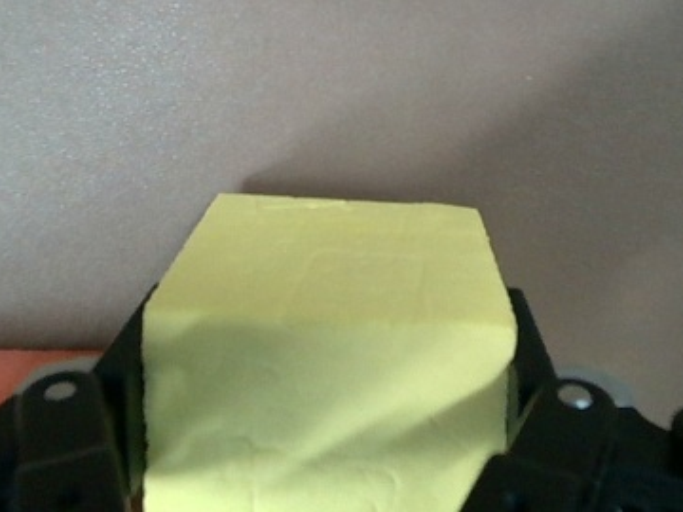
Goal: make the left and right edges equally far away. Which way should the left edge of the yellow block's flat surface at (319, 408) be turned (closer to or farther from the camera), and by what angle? Turn it closer to the camera by 5 degrees.
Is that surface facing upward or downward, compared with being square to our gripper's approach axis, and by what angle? Down by 1 degree.
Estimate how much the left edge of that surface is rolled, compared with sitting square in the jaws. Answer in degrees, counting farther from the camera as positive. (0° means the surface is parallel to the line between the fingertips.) 0
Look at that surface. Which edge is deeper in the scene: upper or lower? Lower.
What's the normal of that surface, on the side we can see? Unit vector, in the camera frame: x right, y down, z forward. x=-0.06, y=0.35, z=-0.94
